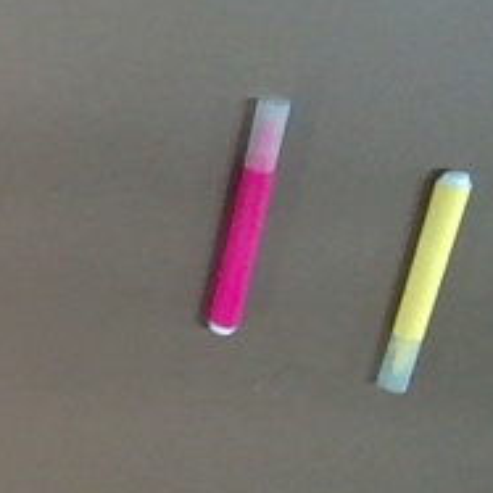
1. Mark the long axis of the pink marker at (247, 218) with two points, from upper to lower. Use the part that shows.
(276, 97) and (220, 334)
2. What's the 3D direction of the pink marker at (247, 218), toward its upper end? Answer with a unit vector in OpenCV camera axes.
(0.19, -0.91, -0.36)
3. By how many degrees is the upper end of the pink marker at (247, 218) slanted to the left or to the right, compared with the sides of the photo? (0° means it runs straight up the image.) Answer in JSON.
{"direction": "right", "degrees": 13}
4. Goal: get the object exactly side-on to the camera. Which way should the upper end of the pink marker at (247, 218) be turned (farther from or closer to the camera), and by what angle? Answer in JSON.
{"turn": "farther", "degrees": 20}
